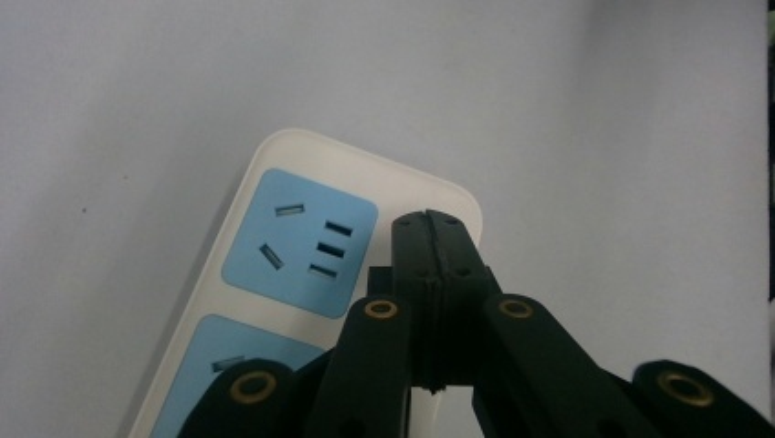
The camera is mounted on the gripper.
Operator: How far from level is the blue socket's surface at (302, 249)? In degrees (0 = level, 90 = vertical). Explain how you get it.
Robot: Normal (right, down, forward): x=0.15, y=-0.24, z=-0.96
Up: x=0.15, y=-0.24, z=-0.96
Result: 0 deg
